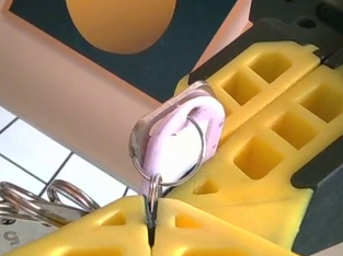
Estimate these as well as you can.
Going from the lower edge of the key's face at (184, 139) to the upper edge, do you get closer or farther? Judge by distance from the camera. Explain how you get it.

Normal (right, down, forward): [0.61, 0.51, -0.61]
Result: Closer.

